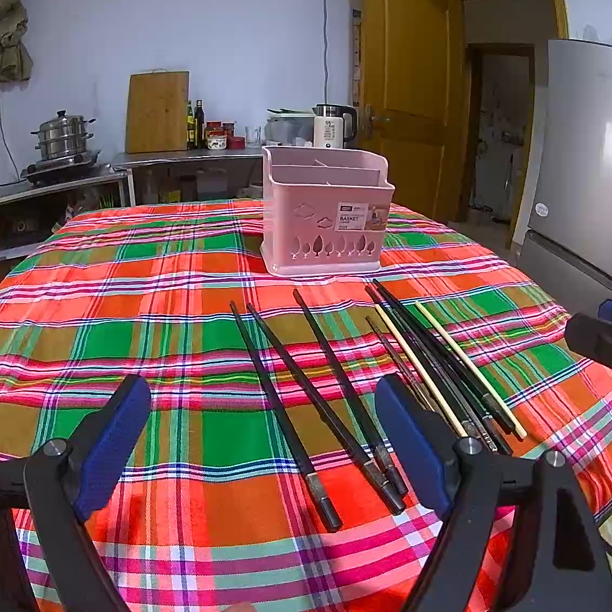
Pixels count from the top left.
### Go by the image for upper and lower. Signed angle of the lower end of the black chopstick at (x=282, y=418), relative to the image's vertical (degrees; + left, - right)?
-25

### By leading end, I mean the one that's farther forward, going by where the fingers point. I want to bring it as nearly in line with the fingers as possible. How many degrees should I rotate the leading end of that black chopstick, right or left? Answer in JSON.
{"turn": "right", "degrees": 17}

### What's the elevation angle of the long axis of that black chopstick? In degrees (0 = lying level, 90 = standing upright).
1 degree

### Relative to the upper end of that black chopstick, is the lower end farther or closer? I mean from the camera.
Closer

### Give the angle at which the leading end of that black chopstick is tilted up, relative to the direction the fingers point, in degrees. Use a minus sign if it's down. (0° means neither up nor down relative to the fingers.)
14

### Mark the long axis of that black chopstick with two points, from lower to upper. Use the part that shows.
(x=336, y=531) and (x=230, y=301)

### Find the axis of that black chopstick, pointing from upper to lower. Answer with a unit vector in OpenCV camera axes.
(0.40, 0.51, -0.76)

